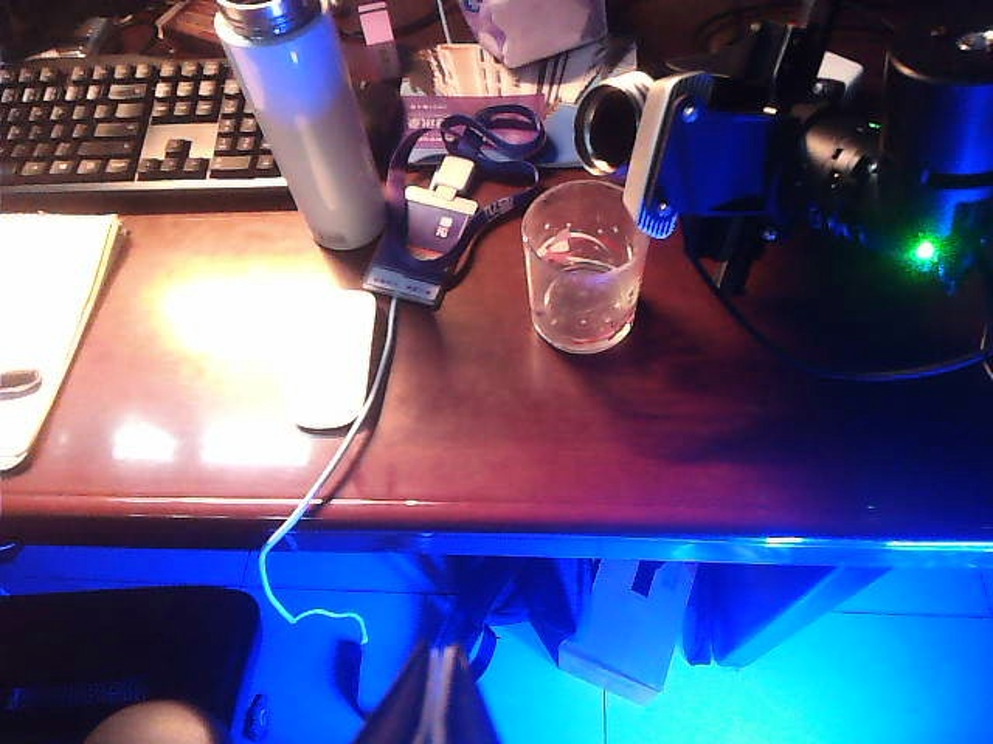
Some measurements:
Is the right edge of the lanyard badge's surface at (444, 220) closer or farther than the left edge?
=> closer
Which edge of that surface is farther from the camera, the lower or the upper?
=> upper
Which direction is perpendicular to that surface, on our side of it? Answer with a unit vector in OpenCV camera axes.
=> x=-0.09, y=-0.47, z=-0.88
